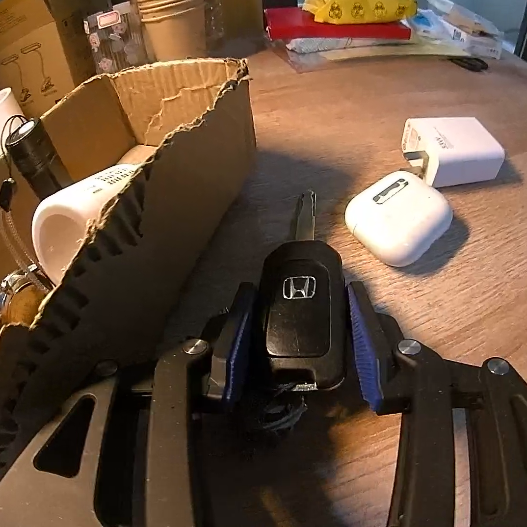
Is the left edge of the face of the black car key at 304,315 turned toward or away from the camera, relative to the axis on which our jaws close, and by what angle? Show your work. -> Normal (right, down, forward): [-0.13, -0.55, -0.83]
Line between the fingertips: [0.99, 0.01, -0.11]
Result: away from the camera by 2 degrees
